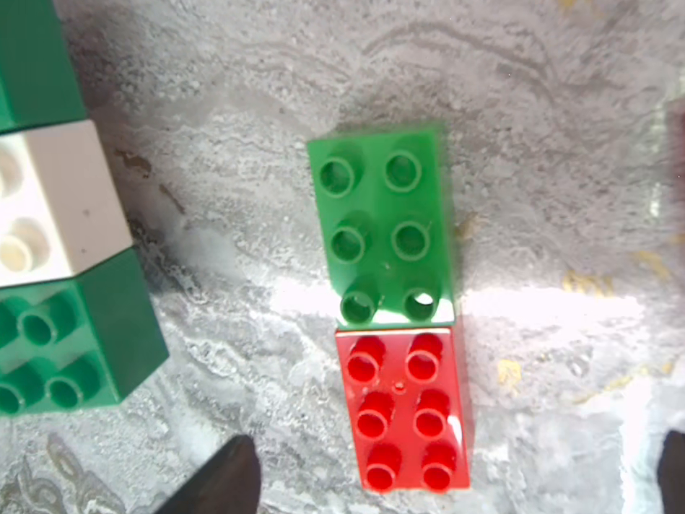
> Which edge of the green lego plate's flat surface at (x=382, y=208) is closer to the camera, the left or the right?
Right
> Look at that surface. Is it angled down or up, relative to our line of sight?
Down
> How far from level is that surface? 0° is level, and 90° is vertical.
0°
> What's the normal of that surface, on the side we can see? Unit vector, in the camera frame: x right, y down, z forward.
x=-0.31, y=0.37, z=-0.87
